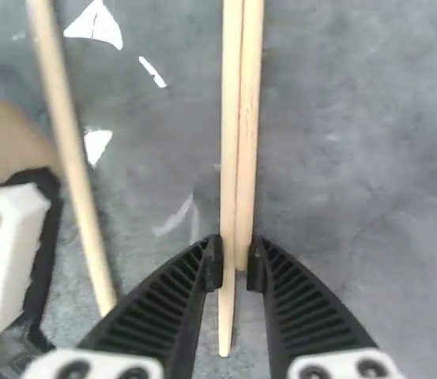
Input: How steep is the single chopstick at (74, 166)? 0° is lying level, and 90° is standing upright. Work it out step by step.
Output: Ends: upper (38, 0); lower (108, 314)
Axis, lower to upper (right, down, forward): [-0.11, -0.96, -0.26]
Up: [-0.17, 0.30, -0.94]
Result: 1 deg
